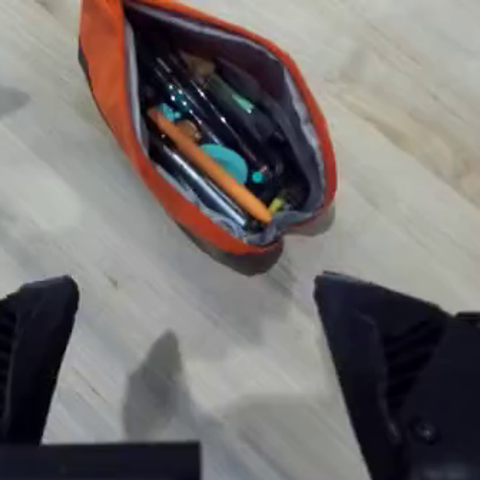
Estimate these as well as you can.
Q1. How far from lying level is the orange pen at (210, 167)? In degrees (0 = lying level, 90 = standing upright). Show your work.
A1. Ends: left (148, 110); right (270, 222)
Axis, right to left (right, down, forward): [-0.70, -0.67, 0.25]
Up: [0.00, -0.22, -0.98]
Result: 5 degrees

